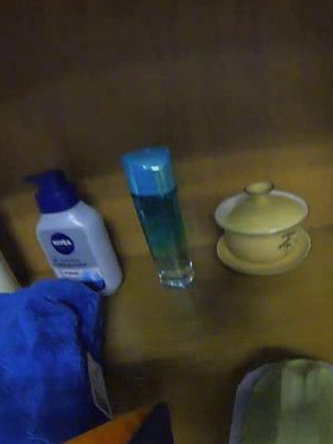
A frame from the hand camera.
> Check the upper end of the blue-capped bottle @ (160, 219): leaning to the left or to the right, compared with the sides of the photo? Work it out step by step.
Ends: upper (144, 148); lower (180, 288)
Result: to the left
